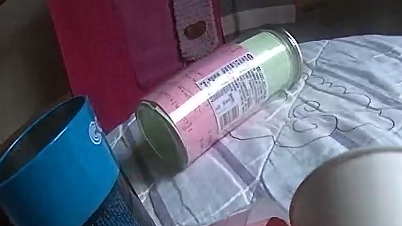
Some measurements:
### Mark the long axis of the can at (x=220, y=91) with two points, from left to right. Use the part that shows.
(x=149, y=148) and (x=297, y=42)

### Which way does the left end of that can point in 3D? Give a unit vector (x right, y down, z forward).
x=-0.74, y=0.54, z=-0.39

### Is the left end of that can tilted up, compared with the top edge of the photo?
Nope.

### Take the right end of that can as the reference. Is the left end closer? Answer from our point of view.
Yep.

